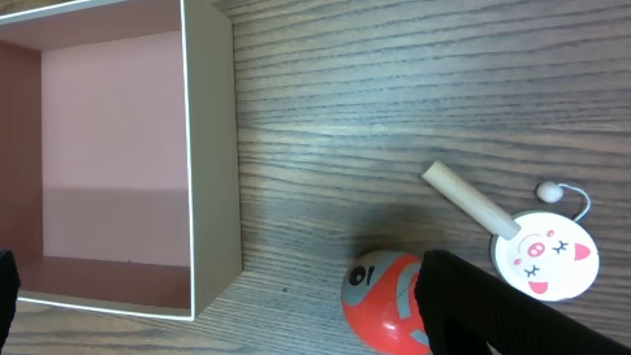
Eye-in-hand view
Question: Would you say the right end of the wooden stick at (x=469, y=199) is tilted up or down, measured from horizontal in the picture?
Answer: Down.

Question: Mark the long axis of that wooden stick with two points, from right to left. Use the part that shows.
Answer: (x=515, y=235) and (x=428, y=167)

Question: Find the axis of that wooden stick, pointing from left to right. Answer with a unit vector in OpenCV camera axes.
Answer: x=0.75, y=0.66, z=-0.04

